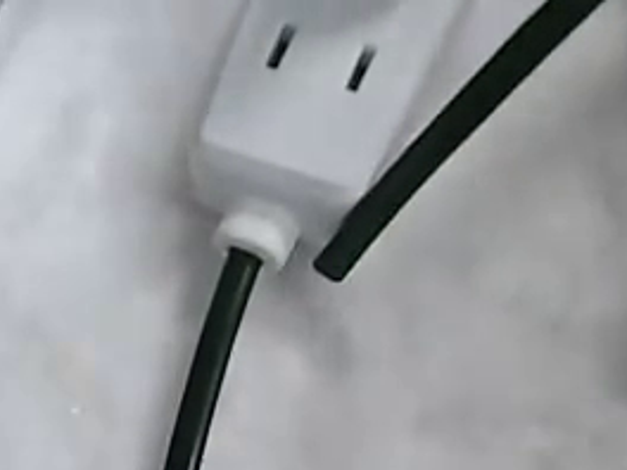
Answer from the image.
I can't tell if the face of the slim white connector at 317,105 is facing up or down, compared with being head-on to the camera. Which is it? Up
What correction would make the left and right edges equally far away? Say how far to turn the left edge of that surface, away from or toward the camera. Turn it 6 deg away from the camera
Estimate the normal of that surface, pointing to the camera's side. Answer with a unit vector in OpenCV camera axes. (0.09, -0.37, -0.92)
